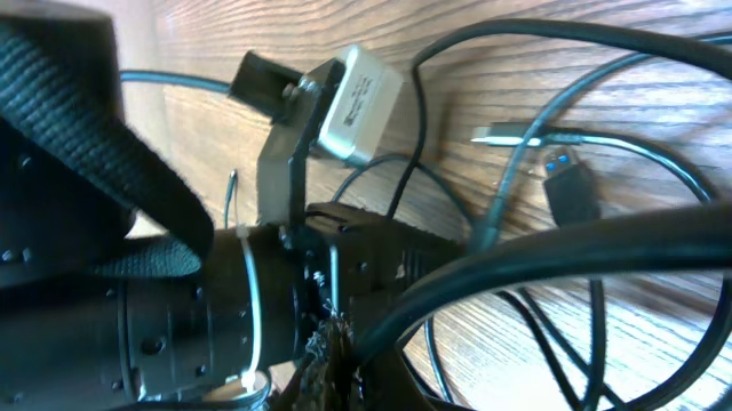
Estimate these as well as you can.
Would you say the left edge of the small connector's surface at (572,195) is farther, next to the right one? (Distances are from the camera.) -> Yes
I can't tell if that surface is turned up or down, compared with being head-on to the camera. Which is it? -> Down
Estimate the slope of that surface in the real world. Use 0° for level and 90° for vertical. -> 3 deg
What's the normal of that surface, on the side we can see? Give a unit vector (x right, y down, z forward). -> (-0.72, 0.16, -0.67)
